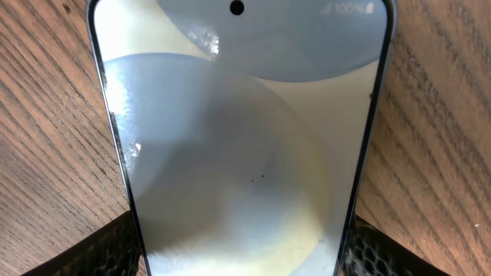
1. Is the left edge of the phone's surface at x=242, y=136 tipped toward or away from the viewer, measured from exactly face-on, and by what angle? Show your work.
Normal (right, down, forward): [-0.04, 0.38, -0.92]
Result: Away by 3 deg.
